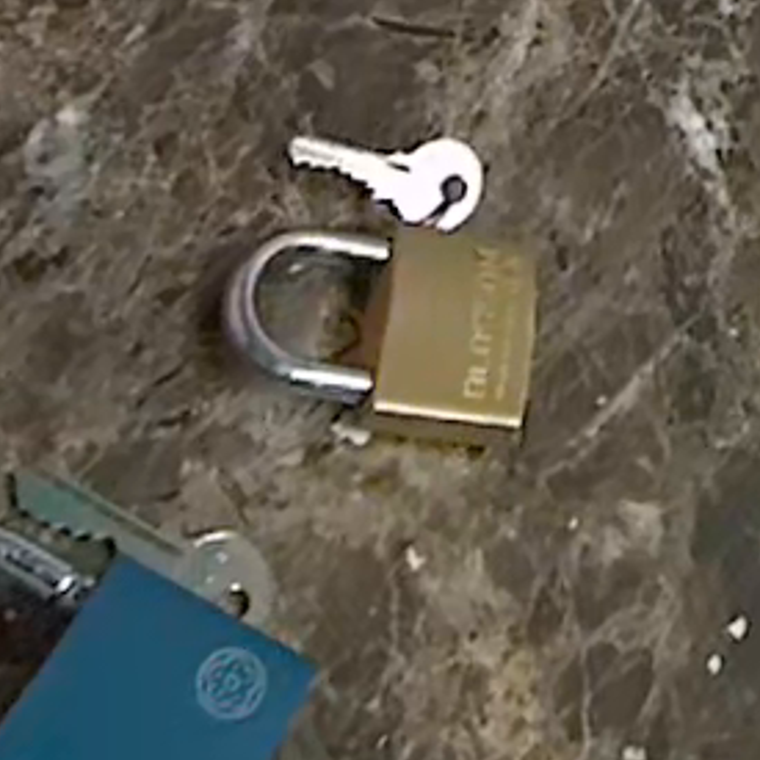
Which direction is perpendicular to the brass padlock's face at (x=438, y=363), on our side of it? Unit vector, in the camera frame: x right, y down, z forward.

(0.36, -0.43, -0.83)

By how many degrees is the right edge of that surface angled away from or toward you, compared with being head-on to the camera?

25° away

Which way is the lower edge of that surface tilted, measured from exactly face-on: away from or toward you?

toward

